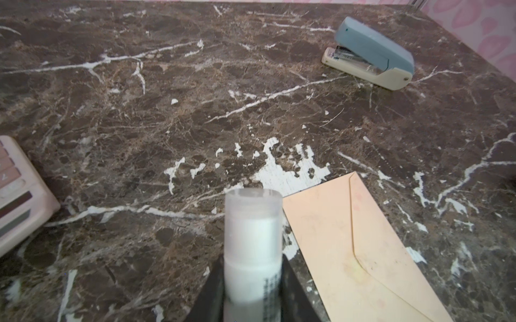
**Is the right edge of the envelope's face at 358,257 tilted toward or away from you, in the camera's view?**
away

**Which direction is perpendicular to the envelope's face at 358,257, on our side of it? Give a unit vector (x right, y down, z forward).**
[0.14, -0.49, -0.86]

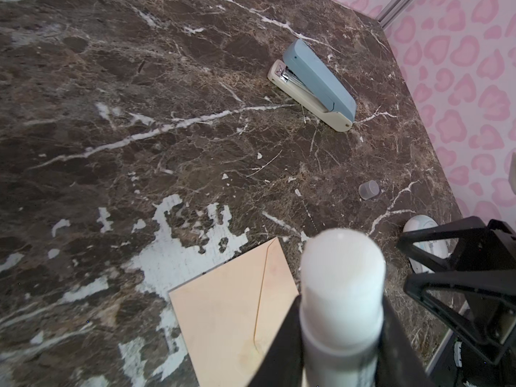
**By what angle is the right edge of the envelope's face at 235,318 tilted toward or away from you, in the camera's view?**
18° away

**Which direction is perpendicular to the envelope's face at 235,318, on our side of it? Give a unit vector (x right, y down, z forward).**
[0.37, -0.27, -0.89]

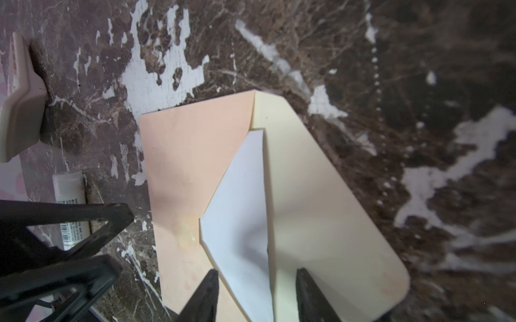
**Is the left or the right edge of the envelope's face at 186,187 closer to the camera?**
right

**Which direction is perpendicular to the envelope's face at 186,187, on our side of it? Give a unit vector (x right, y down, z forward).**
[-0.49, 0.12, -0.86]

